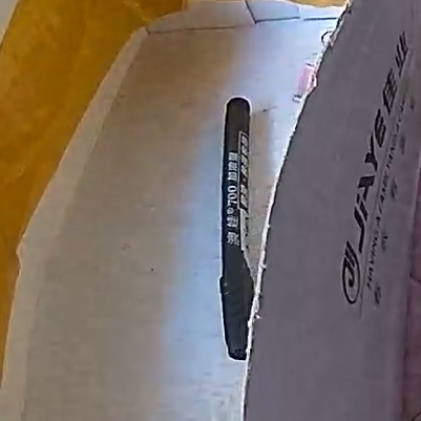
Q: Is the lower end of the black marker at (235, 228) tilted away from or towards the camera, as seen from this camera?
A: Towards the camera.
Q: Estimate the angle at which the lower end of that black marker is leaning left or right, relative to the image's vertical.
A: 0 degrees.
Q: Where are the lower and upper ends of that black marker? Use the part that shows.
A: (241, 360) and (241, 97)
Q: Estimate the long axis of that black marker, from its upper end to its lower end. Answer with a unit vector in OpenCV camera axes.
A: [-0.05, 0.81, -0.58]
